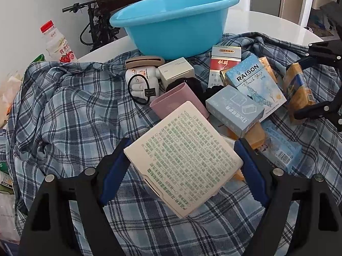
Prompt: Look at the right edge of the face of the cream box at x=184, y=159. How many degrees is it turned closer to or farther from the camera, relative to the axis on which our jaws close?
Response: 6 degrees farther

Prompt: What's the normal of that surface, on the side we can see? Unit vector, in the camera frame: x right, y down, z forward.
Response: [0.03, -0.15, -0.99]

